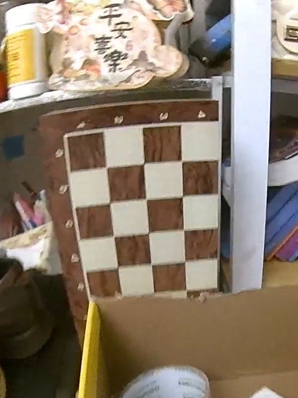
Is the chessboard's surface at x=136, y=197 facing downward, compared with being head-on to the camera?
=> yes
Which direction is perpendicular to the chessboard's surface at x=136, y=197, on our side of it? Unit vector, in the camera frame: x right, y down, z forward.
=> x=0.01, y=0.28, z=-0.96
